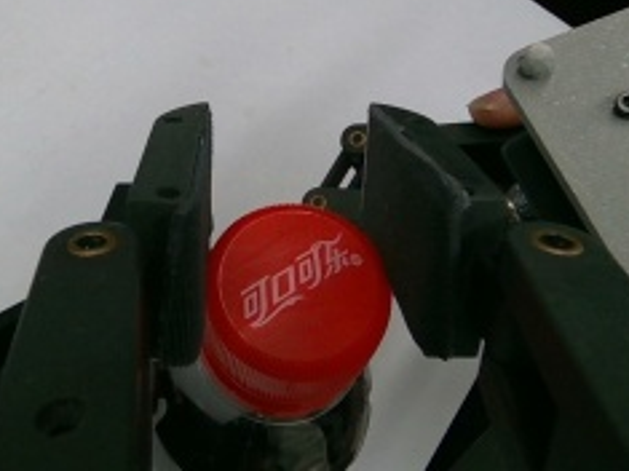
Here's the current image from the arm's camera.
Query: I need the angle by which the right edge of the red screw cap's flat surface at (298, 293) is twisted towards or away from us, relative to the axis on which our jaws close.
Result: Away from us by 7°.
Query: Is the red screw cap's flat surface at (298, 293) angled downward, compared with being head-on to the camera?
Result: No.
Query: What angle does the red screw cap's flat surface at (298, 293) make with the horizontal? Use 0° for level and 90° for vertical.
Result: 8°.
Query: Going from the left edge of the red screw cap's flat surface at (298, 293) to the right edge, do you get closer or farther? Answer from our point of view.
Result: Farther.
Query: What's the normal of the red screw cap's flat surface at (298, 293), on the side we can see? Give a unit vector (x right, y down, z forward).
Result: x=0.22, y=-0.43, z=-0.88
